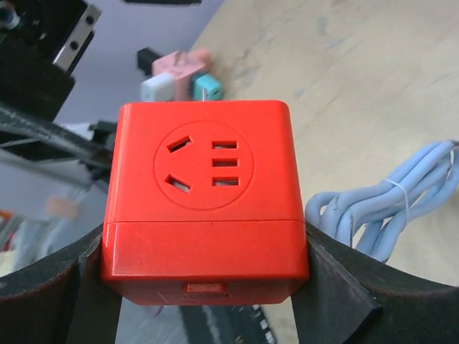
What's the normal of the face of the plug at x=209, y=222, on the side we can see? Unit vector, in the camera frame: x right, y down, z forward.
[0.03, -0.42, -0.91]
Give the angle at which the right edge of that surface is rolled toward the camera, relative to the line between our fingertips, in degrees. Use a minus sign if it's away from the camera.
1
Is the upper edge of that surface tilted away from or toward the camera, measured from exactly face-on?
away
